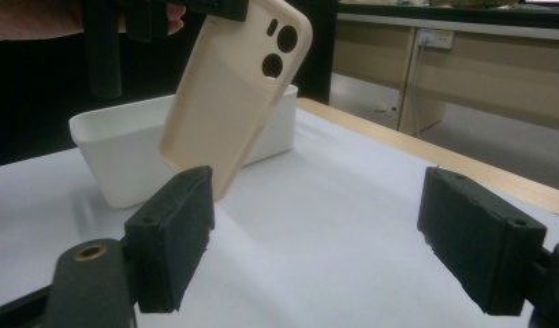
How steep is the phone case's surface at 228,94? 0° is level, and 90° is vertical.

70 degrees

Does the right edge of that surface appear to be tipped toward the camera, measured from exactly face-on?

yes

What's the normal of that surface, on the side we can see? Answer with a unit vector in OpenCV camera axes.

[-0.53, 0.13, -0.84]

